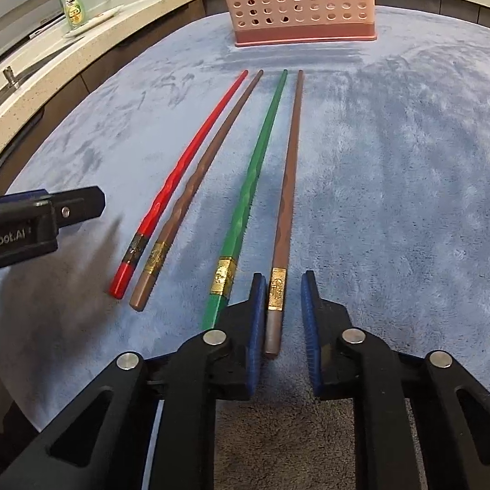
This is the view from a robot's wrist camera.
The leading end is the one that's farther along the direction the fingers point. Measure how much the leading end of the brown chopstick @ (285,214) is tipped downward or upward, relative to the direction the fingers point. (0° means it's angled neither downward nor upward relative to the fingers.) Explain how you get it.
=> Ends: upper (300,70); lower (269,358)
Axis, lower to upper (right, down, forward): x=0.16, y=-0.86, z=0.49
Fingers: x=0.13, y=-0.36, z=0.92
Result: Up by 38°.
